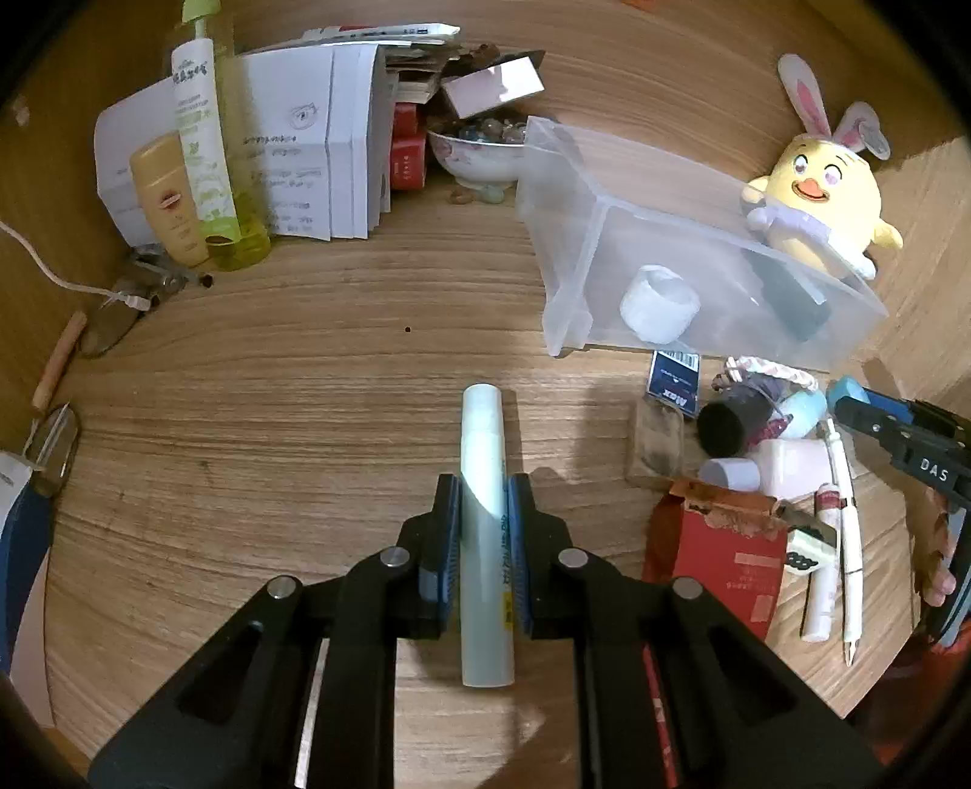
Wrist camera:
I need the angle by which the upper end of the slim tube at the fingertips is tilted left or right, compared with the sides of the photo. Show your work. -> Ends: upper <480, 383>; lower <487, 688>
Result: 1 degree left
